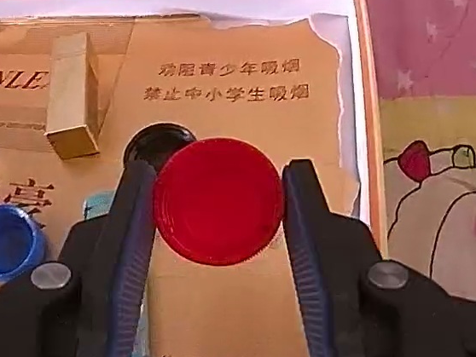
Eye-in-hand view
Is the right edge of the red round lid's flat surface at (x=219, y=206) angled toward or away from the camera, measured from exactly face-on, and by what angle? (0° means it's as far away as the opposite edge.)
Toward by 5 deg.
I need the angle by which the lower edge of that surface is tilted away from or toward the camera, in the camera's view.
Toward by 1 deg.
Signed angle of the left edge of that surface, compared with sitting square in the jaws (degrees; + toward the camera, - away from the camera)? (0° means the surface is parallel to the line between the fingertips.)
-5
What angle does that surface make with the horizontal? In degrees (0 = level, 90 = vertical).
24 deg.
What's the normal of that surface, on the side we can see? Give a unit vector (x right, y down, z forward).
x=-0.05, y=-0.07, z=-1.00
